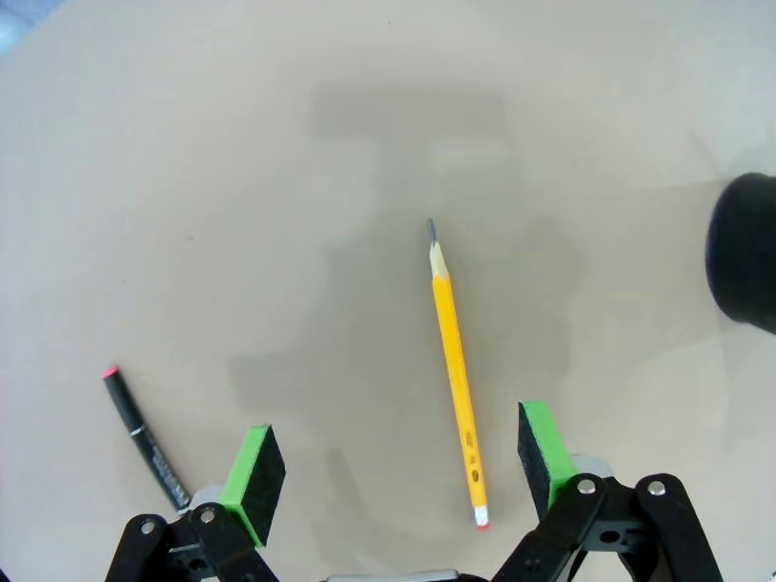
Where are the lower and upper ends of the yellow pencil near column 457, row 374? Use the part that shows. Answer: column 482, row 529 and column 427, row 219
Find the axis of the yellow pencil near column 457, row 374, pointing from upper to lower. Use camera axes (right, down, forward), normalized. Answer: [0.21, 0.96, 0.20]
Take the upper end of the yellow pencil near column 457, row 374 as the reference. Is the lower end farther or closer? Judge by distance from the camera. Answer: Farther.
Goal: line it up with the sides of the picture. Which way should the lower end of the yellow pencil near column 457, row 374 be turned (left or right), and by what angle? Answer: Turn it left by 10 degrees.
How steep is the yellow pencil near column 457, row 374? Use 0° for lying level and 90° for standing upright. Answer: 0 degrees.
